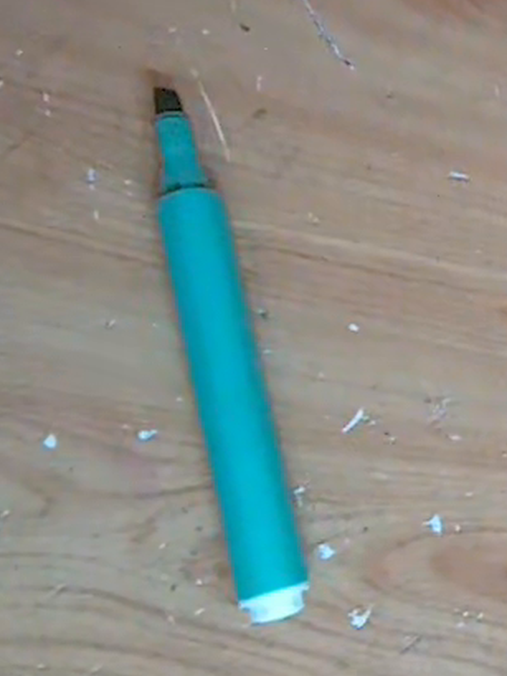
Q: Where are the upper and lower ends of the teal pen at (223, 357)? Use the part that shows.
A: (163, 86) and (281, 618)
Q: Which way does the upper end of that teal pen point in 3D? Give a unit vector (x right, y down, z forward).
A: [-0.20, -0.96, 0.19]
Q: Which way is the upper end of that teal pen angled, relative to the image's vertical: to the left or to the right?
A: Left
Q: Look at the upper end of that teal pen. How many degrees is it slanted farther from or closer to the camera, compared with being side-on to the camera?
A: 11 degrees farther
